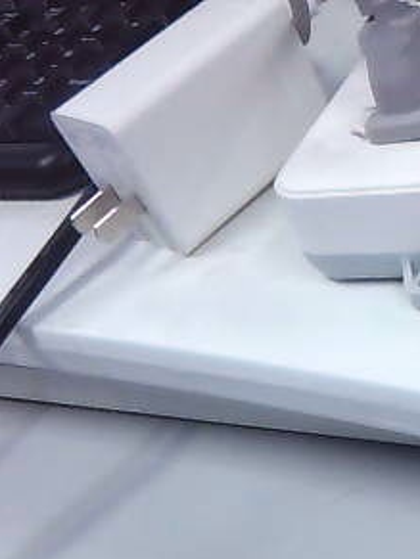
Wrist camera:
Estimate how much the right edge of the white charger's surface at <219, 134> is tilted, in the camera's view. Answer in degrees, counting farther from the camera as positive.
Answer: 32
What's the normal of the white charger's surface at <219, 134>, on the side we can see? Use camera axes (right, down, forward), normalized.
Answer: (0.51, 0.19, -0.84)
